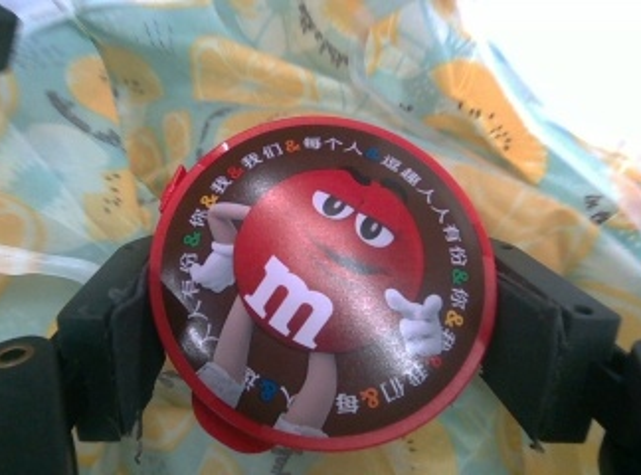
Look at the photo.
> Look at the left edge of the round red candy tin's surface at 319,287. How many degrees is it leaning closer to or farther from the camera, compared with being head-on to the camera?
closer by 6 degrees
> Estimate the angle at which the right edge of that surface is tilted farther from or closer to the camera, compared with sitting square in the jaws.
0 degrees
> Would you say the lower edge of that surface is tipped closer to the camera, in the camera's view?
yes
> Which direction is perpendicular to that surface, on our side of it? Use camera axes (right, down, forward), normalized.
x=0.10, y=-0.27, z=-0.96
